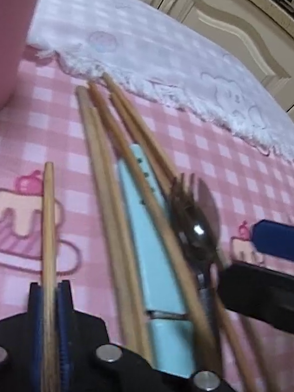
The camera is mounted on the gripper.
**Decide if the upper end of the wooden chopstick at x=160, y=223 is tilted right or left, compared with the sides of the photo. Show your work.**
Ends: upper x=87, y=83; lower x=217, y=369
Result: left

